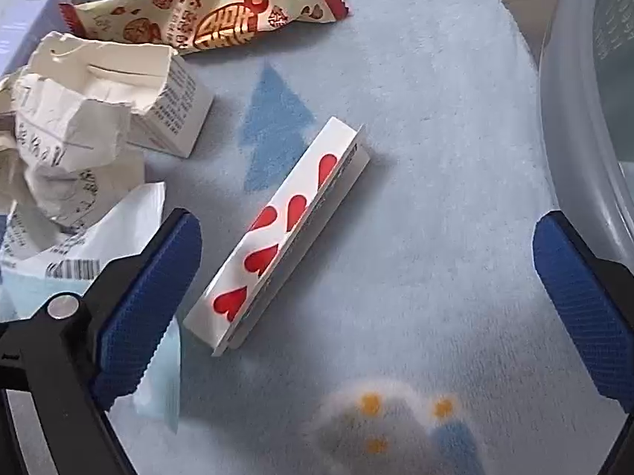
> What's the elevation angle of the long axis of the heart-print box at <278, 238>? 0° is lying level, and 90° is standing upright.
2 degrees
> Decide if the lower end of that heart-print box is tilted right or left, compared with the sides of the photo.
Left
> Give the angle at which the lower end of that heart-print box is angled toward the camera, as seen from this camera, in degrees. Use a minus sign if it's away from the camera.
4
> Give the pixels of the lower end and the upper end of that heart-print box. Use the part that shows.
<201, 346> and <355, 127>
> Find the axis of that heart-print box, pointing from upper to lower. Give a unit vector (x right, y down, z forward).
[-0.55, 0.82, -0.11]
